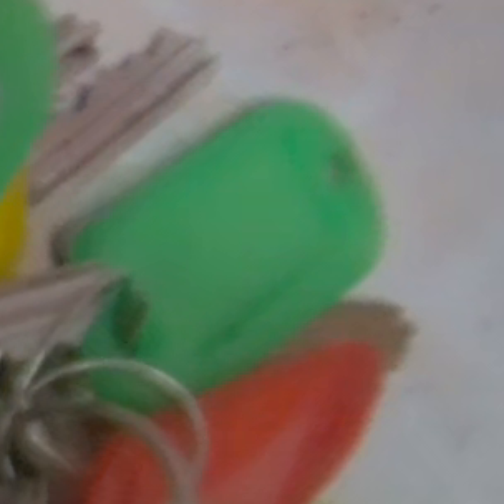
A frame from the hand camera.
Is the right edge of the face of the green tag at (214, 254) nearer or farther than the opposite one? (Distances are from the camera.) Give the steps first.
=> Normal (right, down, forward): (0.82, -0.19, -0.54)
Result: Farther.
